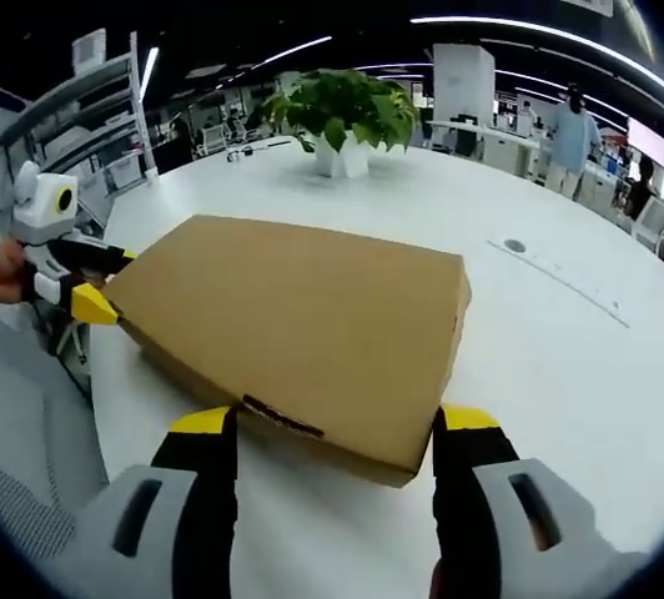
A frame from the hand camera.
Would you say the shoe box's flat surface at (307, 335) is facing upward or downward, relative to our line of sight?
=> Upward.
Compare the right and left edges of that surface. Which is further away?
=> The left edge.
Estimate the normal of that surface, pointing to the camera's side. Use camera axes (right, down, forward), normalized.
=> [-0.09, -0.72, -0.69]
